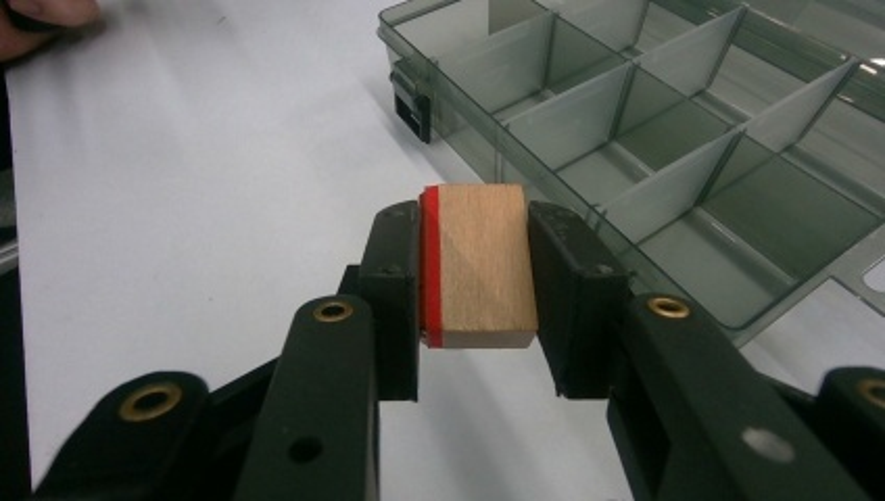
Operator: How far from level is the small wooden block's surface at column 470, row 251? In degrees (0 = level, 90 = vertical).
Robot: 17°
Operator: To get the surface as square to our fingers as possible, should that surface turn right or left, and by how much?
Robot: 0°
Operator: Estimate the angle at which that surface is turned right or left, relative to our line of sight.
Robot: right by 4°
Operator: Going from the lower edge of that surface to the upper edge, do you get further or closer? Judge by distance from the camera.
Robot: further
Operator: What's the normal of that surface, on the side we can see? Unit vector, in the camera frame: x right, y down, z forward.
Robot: [0.01, -0.31, -0.95]
